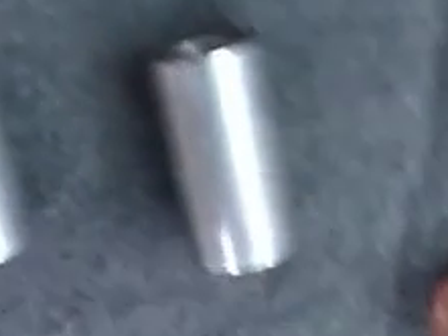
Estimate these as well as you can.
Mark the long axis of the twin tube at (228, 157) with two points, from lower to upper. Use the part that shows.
(248, 275) and (207, 34)
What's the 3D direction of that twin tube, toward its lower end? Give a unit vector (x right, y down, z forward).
x=0.18, y=0.97, z=0.16
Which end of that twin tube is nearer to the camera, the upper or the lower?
the upper end
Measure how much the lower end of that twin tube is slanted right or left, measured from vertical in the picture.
10° right
